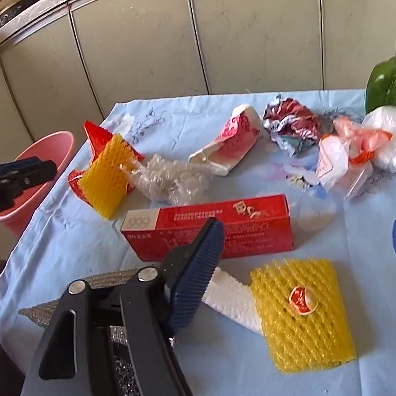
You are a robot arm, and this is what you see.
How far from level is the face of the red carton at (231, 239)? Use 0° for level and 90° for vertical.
81°.
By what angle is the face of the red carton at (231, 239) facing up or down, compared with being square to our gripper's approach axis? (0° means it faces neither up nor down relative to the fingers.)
Down by 14°.
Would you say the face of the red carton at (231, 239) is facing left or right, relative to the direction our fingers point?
Right.
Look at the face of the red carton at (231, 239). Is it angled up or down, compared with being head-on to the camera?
Down.
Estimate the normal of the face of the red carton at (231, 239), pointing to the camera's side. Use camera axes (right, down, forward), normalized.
(-0.16, 0.64, -0.75)
